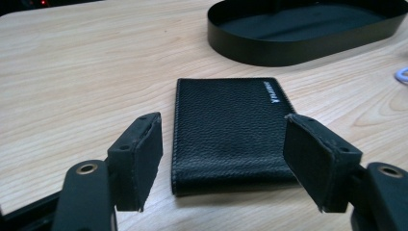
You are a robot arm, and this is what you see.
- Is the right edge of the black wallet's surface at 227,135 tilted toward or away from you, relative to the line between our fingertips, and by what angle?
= 1 deg away
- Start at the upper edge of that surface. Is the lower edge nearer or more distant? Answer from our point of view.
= Nearer
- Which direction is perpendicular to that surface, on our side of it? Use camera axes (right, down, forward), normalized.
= (0.01, -0.71, -0.70)
